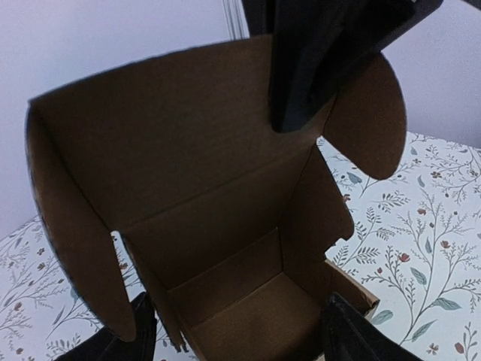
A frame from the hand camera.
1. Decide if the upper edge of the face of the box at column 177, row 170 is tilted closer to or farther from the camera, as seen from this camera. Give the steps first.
Normal (right, down, forward): [0.55, 0.69, -0.48]
Result: closer
